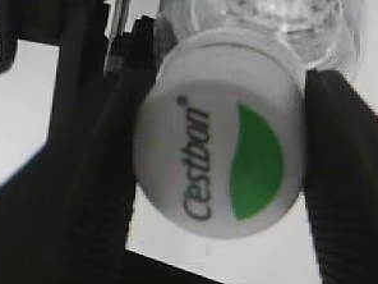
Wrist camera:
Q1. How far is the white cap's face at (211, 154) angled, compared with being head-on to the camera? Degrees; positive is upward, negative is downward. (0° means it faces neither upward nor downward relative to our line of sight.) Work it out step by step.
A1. Normal (right, down, forward): x=-0.18, y=0.48, z=-0.86
Result: -30

